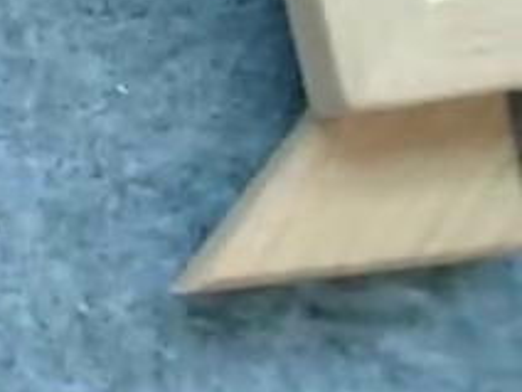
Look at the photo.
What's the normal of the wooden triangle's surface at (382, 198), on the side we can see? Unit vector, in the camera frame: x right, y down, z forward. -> [0.27, -0.07, -0.96]
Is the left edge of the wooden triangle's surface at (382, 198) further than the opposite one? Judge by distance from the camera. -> no
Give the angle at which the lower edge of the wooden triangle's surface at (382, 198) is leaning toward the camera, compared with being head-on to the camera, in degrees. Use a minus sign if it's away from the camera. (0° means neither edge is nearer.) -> 4
